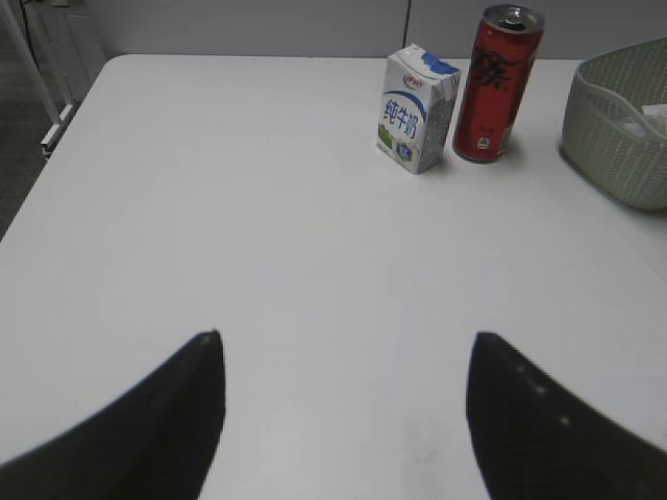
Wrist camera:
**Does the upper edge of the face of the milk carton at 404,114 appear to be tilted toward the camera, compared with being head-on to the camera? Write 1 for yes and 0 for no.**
1

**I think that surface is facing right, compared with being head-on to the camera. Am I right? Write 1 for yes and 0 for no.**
0

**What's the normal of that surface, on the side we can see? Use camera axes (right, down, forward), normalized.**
[-0.78, 0.45, -0.42]

